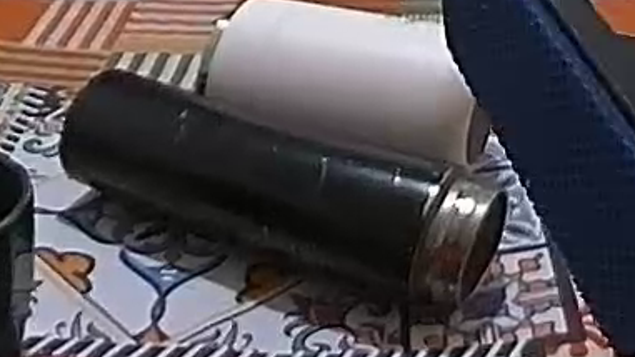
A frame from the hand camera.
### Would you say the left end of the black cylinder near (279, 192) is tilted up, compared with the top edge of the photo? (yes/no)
yes

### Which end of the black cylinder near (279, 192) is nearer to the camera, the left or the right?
right

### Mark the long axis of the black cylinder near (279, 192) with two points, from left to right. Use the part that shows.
(68, 112) and (492, 257)

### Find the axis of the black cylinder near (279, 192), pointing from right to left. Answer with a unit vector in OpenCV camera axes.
x=-0.87, y=-0.31, z=0.39

